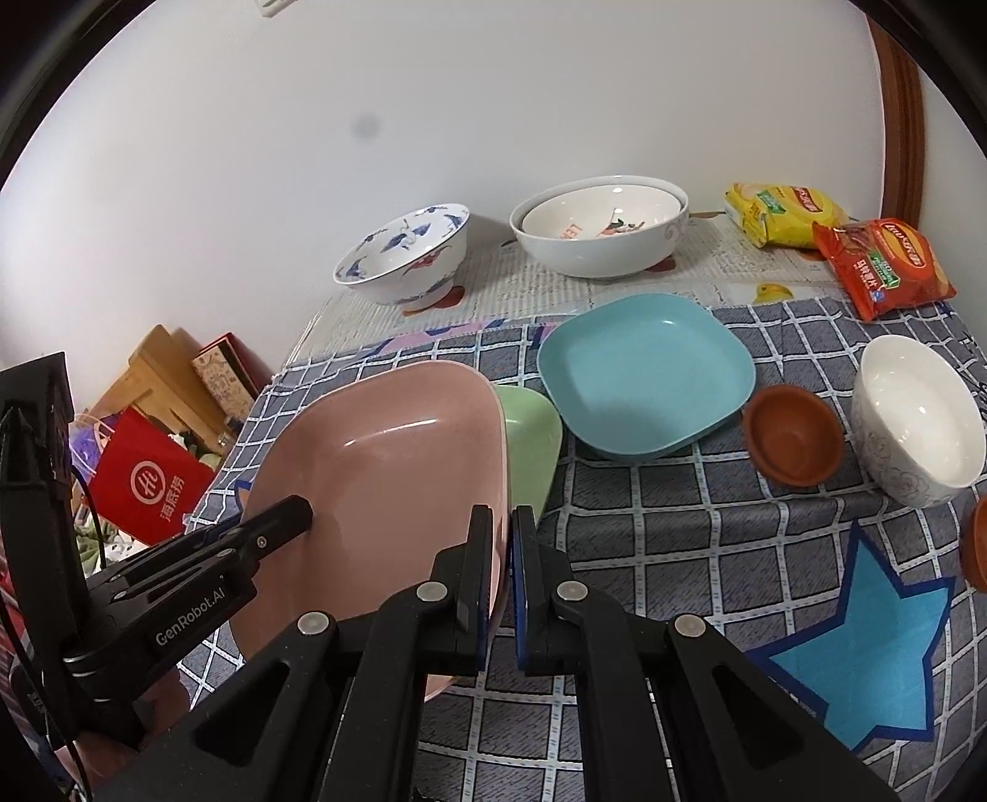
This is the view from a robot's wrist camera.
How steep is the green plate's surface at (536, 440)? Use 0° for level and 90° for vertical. 8 deg
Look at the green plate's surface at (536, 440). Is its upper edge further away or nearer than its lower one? further away
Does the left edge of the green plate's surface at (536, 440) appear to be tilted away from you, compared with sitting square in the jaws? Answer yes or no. yes
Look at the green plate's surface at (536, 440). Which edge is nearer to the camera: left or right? right
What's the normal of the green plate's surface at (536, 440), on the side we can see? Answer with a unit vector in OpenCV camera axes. [-0.44, -0.60, -0.67]
